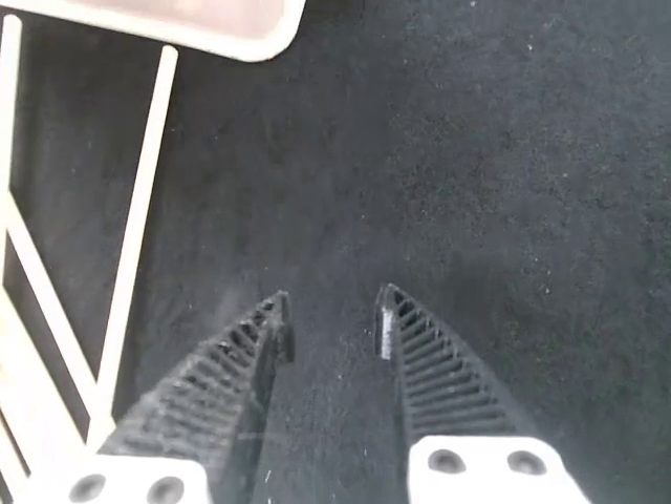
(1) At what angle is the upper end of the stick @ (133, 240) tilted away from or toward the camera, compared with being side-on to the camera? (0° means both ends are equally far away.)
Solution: Away from the camera by 8 deg.
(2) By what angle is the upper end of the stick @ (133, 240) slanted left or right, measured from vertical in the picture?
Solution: Right by 11 deg.
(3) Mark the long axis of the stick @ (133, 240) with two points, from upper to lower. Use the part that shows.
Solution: (169, 46) and (94, 444)
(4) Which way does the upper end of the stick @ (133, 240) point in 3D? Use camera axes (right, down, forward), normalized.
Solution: x=0.11, y=-0.98, z=0.16
